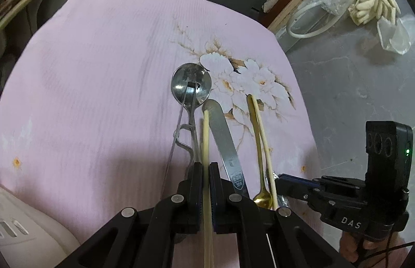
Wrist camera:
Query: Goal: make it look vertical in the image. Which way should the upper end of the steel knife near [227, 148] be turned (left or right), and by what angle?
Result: Turn it 18° right
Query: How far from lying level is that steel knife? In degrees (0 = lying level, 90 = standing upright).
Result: 3°
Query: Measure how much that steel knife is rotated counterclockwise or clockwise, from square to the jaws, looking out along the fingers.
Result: 20° counterclockwise
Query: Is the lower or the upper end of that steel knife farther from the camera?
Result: Upper
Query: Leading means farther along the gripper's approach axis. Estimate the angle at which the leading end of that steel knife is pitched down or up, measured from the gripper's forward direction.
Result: 54° up
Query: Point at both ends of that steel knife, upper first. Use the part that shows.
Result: [210, 98] and [243, 199]
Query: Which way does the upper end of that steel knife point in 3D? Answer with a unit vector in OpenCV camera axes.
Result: x=-0.28, y=-0.91, z=0.29
